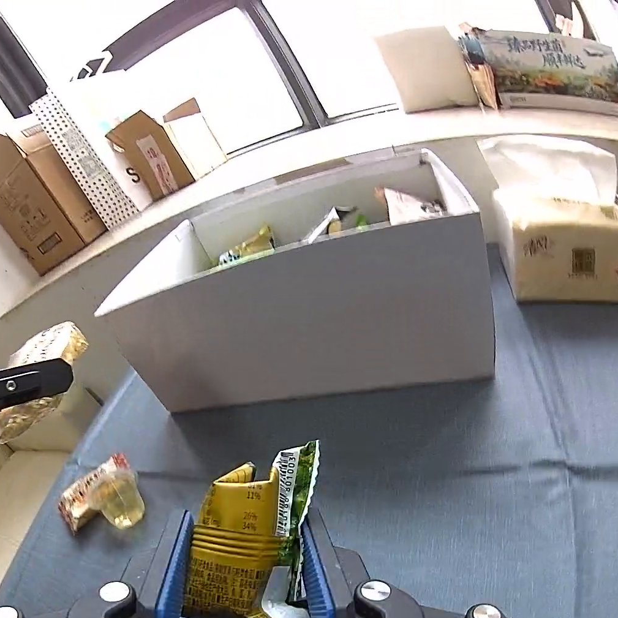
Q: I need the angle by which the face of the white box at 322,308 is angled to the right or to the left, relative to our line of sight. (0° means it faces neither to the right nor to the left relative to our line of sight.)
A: 8 degrees left
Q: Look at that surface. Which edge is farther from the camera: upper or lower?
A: lower
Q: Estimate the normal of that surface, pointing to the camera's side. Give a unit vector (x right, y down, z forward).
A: (-0.14, 0.55, -0.83)
